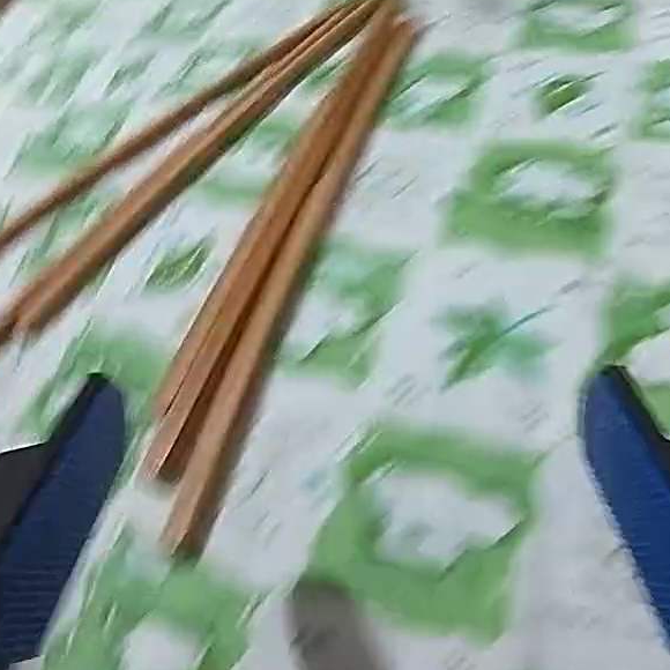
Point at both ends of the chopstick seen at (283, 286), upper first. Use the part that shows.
(406, 22) and (164, 549)

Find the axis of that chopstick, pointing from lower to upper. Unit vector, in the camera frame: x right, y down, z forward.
(0.31, -0.81, 0.49)

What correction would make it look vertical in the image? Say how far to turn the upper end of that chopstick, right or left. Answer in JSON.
{"turn": "left", "degrees": 25}

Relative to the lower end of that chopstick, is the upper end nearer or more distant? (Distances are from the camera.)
More distant.

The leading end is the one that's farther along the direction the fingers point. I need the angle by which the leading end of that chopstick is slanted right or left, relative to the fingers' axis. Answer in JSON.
{"direction": "right", "degrees": 20}

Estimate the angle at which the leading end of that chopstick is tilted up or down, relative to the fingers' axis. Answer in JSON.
{"direction": "up", "degrees": 33}

